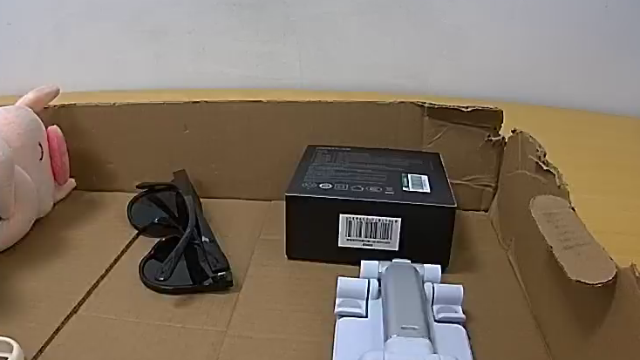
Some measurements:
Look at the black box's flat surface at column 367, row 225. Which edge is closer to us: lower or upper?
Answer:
upper
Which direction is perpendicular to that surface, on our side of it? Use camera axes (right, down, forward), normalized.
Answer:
(-0.10, 0.33, -0.94)
